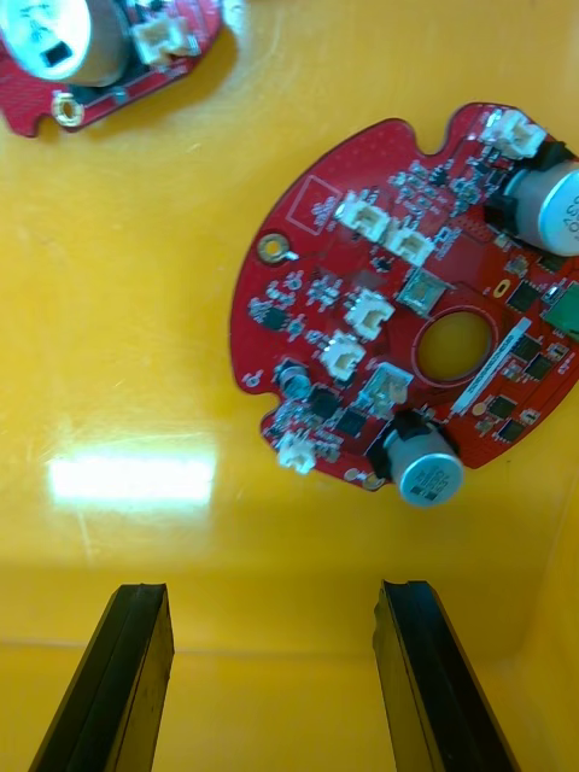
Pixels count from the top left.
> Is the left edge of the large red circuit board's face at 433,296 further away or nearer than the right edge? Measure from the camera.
Nearer.
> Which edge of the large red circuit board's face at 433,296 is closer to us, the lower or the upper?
Upper.
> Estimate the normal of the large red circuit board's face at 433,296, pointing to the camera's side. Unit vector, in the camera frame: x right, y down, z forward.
[0.07, 0.51, -0.86]
